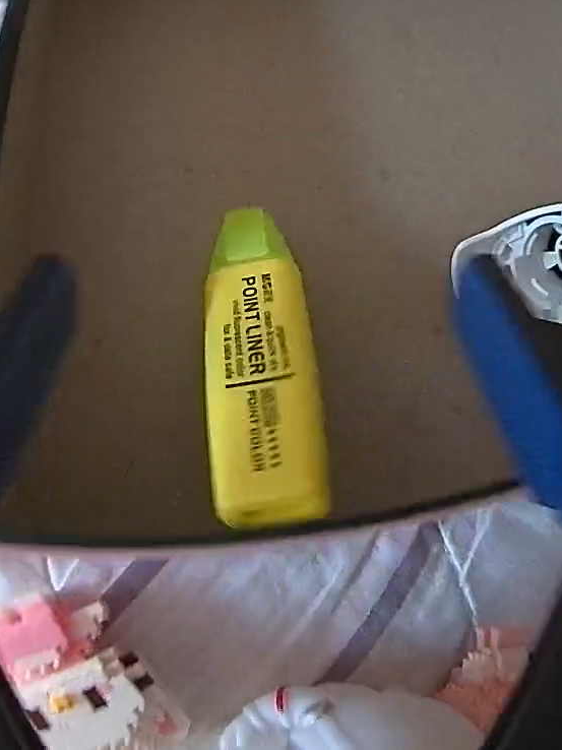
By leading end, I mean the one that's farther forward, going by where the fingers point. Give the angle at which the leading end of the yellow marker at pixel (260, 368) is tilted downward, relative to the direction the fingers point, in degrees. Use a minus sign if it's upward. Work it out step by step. Ends: upper (247, 207); lower (274, 526)
Axis, lower to upper (right, down, forward): (-0.09, -0.91, 0.41)
Fingers: (-0.04, -0.65, 0.76)
Result: -25
